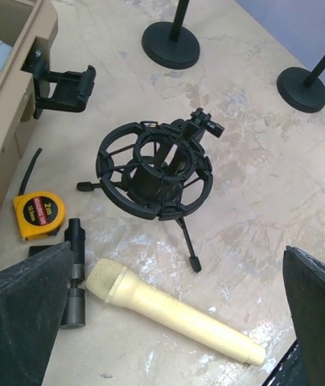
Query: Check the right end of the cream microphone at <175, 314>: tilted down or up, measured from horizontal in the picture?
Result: down
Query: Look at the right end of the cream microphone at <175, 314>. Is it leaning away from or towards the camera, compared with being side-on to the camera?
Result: away from the camera
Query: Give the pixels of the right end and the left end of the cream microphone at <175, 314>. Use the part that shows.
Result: <264, 360> and <92, 270>
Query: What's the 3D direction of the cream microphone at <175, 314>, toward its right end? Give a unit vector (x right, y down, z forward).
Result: x=0.86, y=0.51, z=0.08
